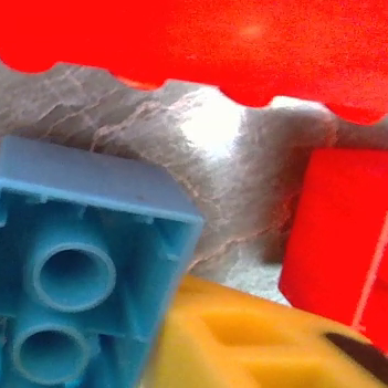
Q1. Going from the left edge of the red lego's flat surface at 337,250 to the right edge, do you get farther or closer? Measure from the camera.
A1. closer

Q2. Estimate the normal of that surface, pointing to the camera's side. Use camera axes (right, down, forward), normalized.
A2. x=-0.89, y=0.02, z=-0.46

